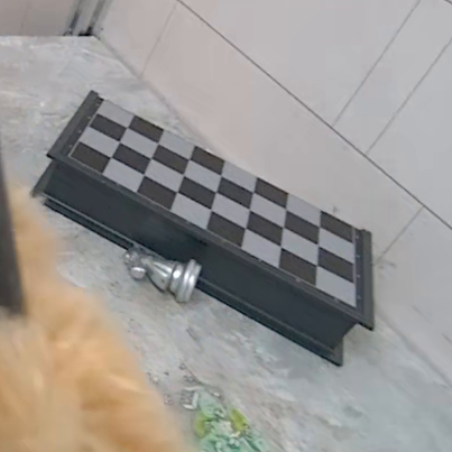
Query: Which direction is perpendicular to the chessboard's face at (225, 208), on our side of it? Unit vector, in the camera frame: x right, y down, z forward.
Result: [0.47, -0.74, -0.49]
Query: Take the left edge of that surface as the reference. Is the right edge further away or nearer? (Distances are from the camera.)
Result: Further away
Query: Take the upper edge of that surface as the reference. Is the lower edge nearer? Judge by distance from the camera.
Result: Yes
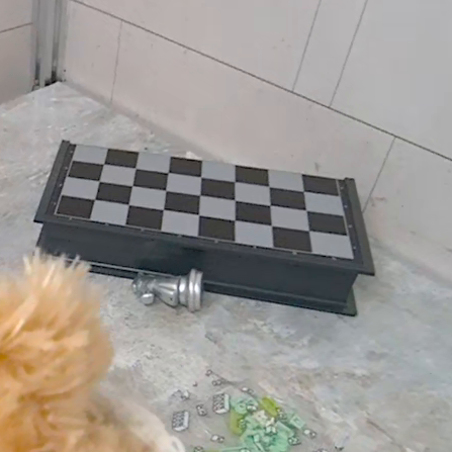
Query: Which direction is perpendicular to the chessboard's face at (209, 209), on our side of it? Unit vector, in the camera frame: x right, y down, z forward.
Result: [0.20, -0.82, -0.54]
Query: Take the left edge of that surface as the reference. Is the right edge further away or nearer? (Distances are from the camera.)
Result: Further away
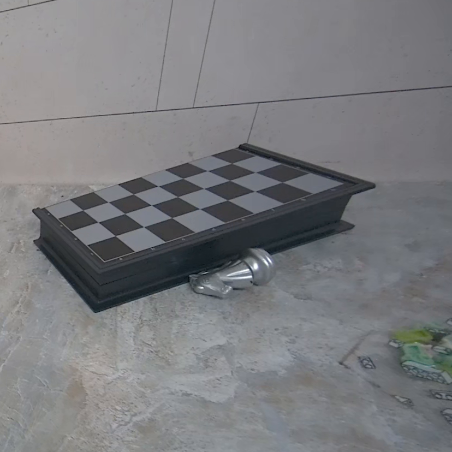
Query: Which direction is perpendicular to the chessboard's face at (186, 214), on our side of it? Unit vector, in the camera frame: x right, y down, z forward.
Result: [0.18, -0.85, -0.49]
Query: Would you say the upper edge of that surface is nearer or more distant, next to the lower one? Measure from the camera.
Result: More distant
